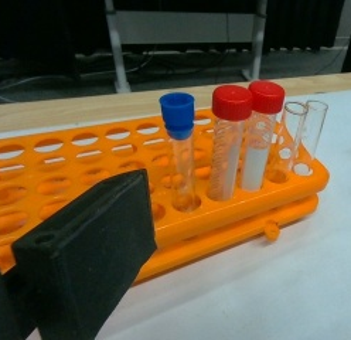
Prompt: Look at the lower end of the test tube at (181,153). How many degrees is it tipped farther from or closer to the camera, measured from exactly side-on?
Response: 43° farther

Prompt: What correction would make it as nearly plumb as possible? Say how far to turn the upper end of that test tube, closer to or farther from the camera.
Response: turn it 5° farther from the camera

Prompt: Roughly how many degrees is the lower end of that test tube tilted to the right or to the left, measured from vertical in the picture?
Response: 4° right

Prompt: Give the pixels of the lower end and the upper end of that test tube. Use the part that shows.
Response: (184,212) and (177,92)

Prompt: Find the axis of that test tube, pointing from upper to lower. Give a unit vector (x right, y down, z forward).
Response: x=0.06, y=0.71, z=0.70

